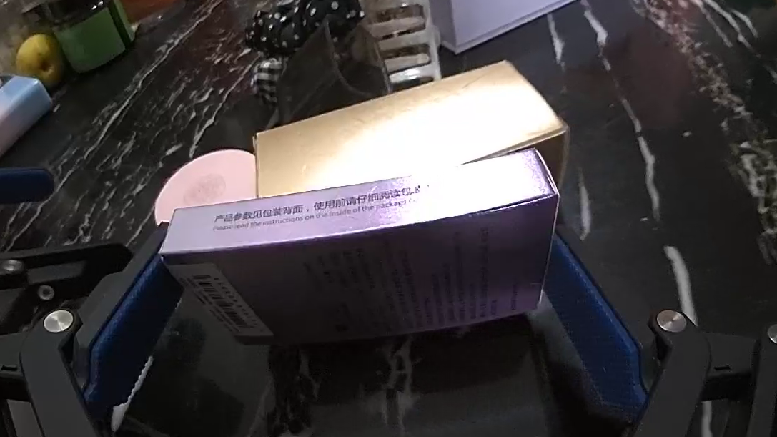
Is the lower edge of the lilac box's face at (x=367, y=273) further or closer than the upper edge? Further.
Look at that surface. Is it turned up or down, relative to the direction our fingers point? Down.
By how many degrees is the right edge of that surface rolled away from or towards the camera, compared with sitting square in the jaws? Away from the camera by 2°.
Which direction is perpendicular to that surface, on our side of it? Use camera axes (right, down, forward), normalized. [0.07, 0.75, -0.66]
